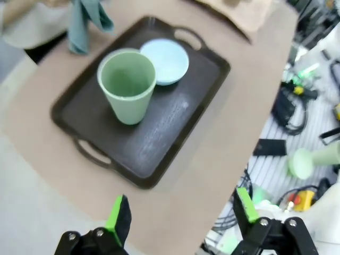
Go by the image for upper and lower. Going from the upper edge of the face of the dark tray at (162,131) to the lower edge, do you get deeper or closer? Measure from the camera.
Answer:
Closer
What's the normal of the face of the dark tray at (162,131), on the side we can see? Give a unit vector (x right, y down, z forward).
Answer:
(0.17, -0.28, -0.95)
